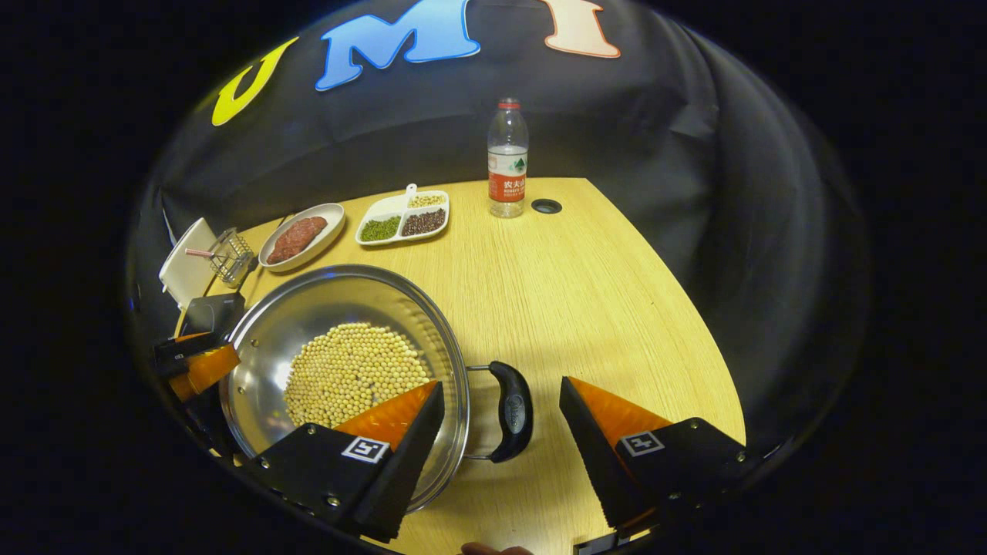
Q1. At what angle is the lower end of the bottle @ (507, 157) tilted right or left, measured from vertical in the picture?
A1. 0°.

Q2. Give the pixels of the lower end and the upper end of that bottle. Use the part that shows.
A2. (506, 217) and (507, 98)

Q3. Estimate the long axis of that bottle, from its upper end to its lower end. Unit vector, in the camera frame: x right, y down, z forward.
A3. [0.01, 0.78, 0.63]

